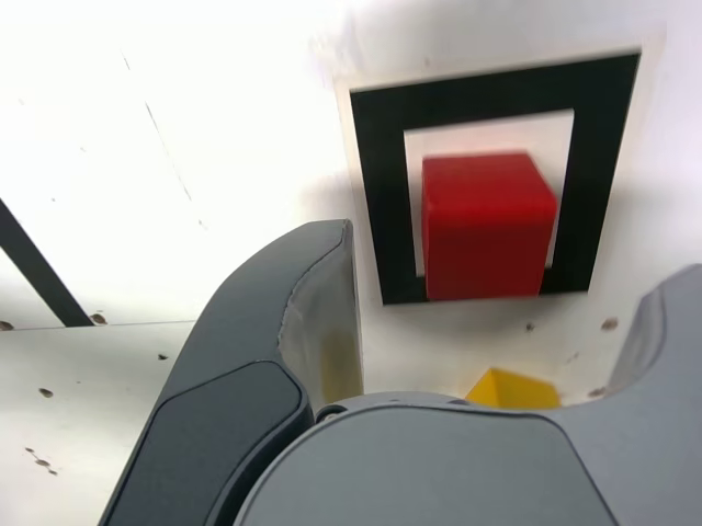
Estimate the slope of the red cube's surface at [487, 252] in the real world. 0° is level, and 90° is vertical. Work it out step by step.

Normal (right, down, forward): [-0.09, 0.62, -0.78]
Up: [-0.08, 0.60, -0.79]
Result: 2°

